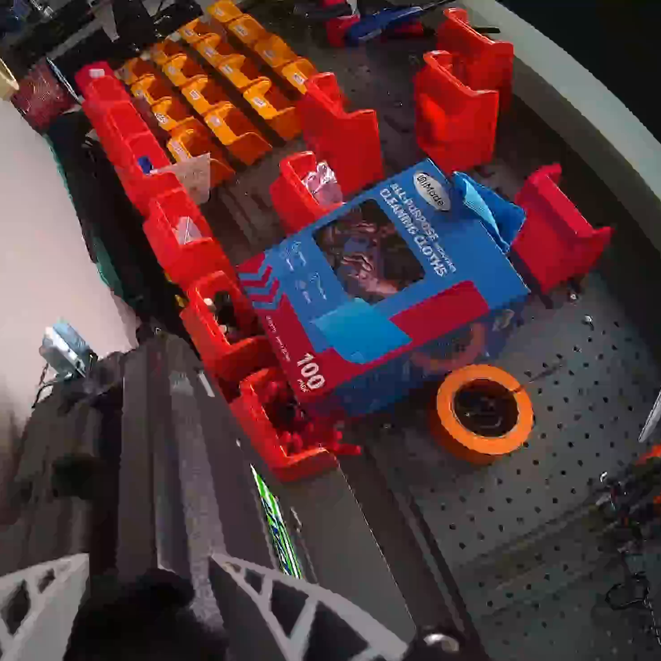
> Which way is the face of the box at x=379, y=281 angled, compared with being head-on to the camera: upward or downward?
up
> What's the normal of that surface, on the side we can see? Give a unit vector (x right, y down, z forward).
(-0.14, -0.36, -0.92)
